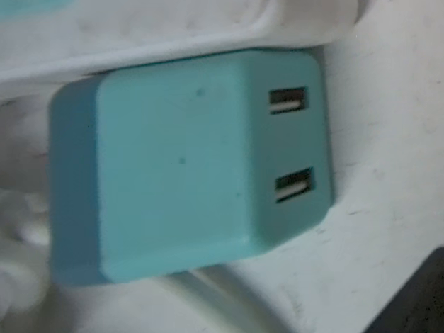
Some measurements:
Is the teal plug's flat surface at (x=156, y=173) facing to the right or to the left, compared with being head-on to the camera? left
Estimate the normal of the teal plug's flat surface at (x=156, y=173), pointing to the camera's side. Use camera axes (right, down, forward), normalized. x=-0.67, y=0.13, z=-0.73
